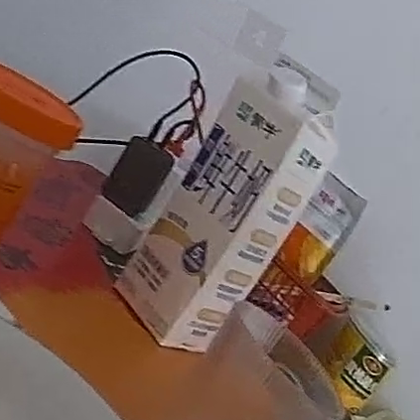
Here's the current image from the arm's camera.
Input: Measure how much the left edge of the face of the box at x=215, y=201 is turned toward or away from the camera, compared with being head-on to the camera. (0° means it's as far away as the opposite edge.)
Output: away from the camera by 31°
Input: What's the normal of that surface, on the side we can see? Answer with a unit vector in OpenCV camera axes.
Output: [-0.51, -0.20, -0.84]
